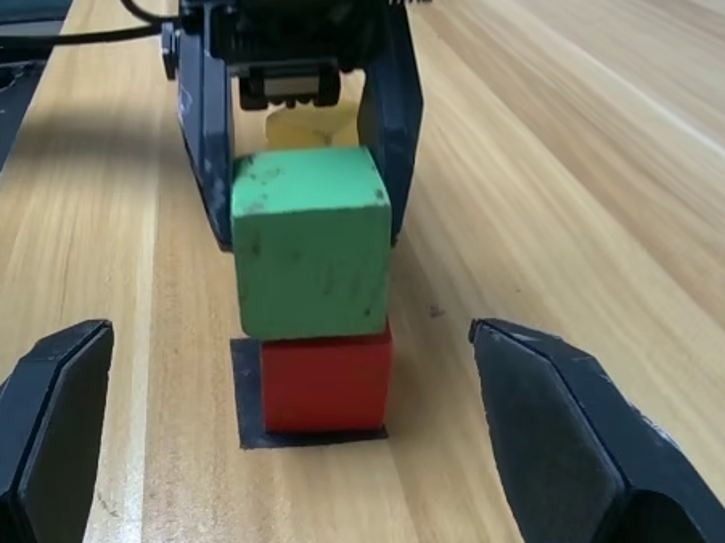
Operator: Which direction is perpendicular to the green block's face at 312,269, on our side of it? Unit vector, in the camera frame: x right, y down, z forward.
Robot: [0.18, 0.54, -0.82]
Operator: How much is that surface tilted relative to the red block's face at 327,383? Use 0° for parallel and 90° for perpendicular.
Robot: 1°
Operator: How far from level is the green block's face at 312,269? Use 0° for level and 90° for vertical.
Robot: 85°
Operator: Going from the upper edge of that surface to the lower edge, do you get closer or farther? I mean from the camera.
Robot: farther
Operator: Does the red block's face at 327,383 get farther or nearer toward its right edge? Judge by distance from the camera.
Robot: farther
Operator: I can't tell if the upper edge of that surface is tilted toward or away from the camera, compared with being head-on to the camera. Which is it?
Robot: toward
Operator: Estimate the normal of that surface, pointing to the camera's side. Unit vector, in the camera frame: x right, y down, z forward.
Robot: [0.18, 0.56, -0.81]
